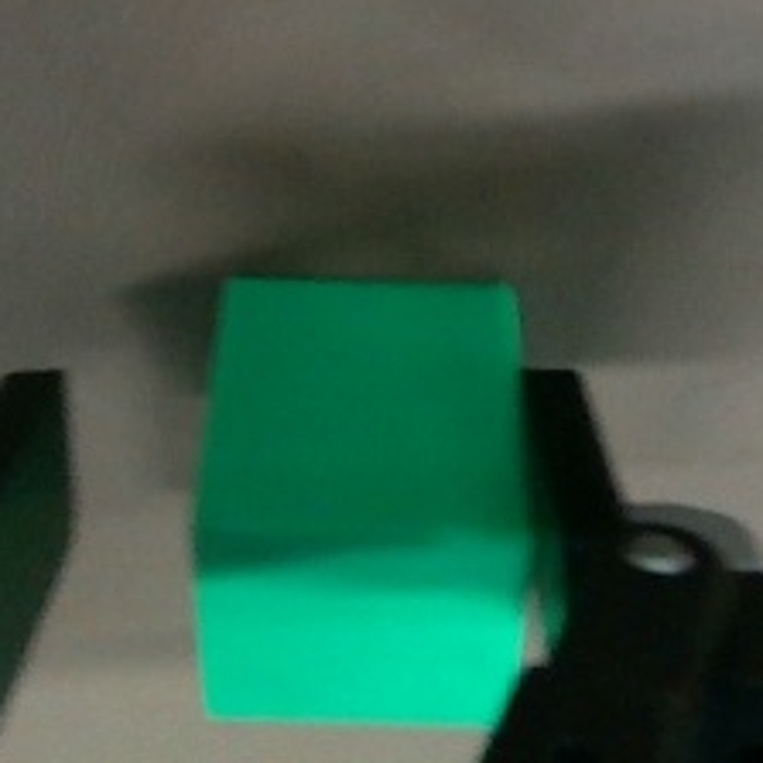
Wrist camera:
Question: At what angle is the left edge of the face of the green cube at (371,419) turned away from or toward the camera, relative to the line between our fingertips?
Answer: toward by 2°

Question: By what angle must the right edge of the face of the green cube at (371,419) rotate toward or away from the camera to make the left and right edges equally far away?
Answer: turn it toward the camera by 2°

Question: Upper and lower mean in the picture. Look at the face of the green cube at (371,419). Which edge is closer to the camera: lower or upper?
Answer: lower

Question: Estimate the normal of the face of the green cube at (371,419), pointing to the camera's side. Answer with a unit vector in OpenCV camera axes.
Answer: (0.04, -0.64, -0.77)

